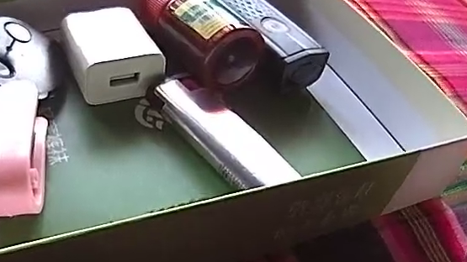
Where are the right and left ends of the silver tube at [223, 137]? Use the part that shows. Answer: [286, 193] and [159, 82]
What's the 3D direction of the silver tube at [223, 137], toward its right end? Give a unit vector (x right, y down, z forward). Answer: (0.67, 0.57, -0.47)
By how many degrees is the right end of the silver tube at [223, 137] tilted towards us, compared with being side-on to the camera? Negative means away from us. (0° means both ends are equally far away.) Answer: 29
